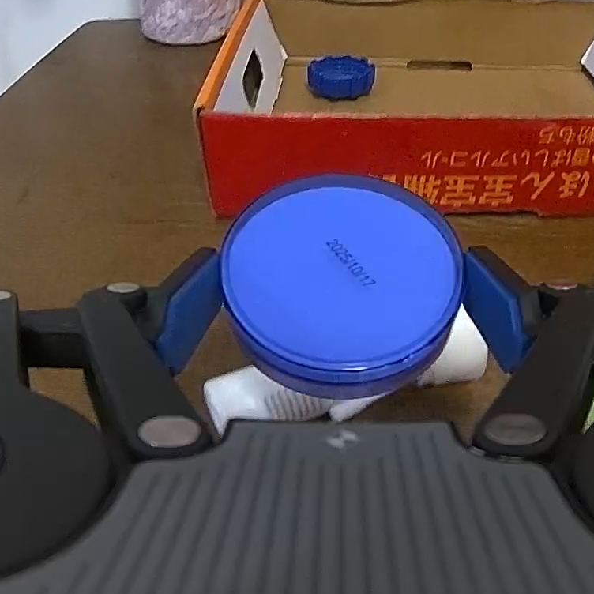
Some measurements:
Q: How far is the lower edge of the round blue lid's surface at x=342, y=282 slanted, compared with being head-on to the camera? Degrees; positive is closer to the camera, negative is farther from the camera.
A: 33
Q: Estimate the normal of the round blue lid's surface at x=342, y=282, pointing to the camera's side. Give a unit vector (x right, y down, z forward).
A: x=-0.03, y=-0.53, z=-0.85
